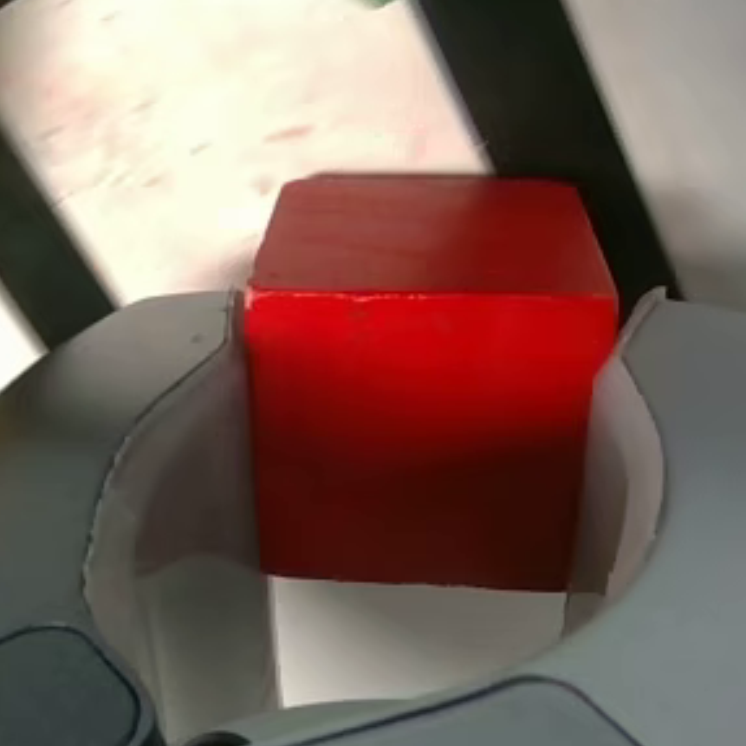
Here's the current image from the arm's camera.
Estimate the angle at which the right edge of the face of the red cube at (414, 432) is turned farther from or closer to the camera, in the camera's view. 2° closer
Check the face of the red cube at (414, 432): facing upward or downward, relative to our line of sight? Down
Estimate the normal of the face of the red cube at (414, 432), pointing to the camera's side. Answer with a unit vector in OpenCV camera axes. (-0.07, 0.44, -0.89)
